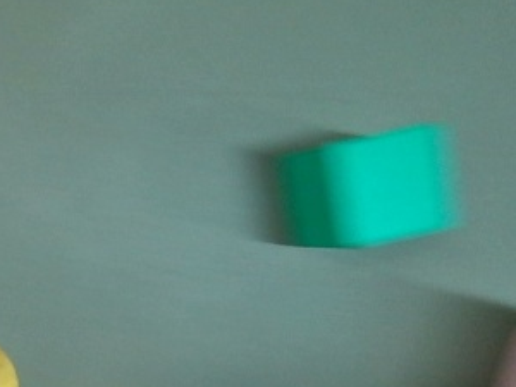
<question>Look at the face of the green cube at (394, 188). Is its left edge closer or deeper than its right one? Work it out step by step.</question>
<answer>Normal (right, down, forward): [0.42, -0.04, -0.90]
Result: closer</answer>
